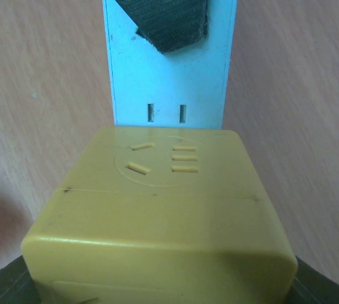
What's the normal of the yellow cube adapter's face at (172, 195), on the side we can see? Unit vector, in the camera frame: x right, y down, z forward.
[0.04, -0.84, -0.55]
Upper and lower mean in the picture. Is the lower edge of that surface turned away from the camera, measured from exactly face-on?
No.
